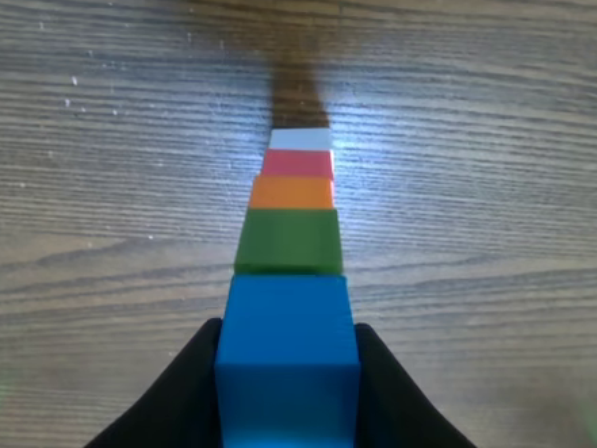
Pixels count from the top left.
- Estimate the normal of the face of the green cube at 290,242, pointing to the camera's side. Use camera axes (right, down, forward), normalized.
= [0.02, -0.86, -0.52]
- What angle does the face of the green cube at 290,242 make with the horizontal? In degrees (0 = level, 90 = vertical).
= 89°
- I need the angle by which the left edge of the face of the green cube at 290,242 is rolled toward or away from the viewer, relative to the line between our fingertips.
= 0°
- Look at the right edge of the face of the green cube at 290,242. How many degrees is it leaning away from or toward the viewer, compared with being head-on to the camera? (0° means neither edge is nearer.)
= 1° away
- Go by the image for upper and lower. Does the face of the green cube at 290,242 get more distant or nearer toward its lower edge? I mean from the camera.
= nearer
